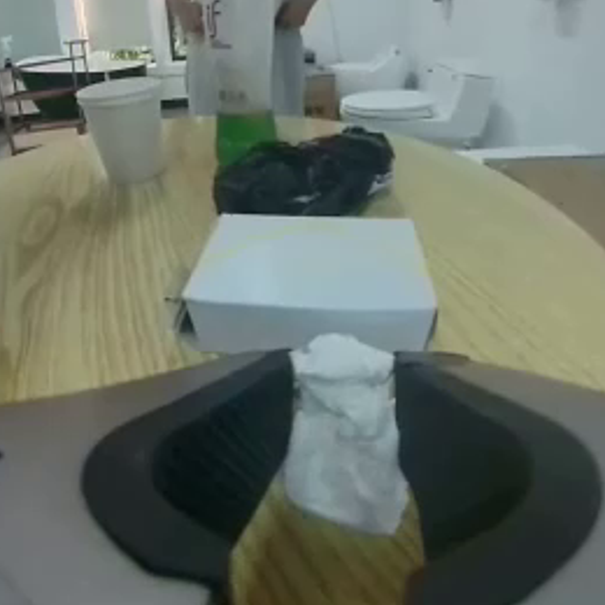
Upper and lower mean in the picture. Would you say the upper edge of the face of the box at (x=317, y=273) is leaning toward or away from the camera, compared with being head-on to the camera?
away from the camera
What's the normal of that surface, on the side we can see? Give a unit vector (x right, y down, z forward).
(-0.05, -0.66, -0.75)
